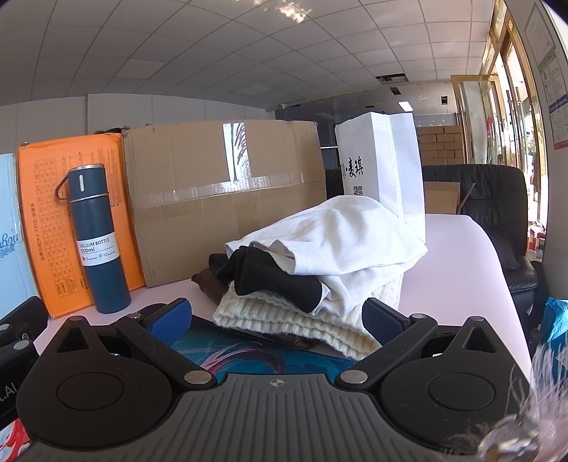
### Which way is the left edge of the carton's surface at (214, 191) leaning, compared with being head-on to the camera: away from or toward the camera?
toward

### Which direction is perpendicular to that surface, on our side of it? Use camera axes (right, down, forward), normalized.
x=0.54, y=0.10, z=-0.84

